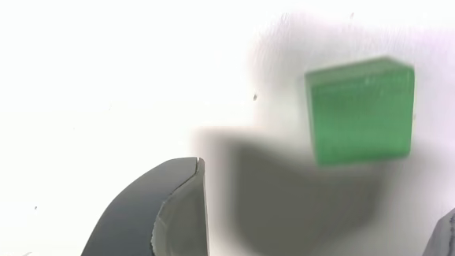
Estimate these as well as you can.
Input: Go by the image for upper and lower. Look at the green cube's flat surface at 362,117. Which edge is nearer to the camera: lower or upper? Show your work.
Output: Normal (right, down, forward): (-0.16, 0.28, -0.95)
Result: upper
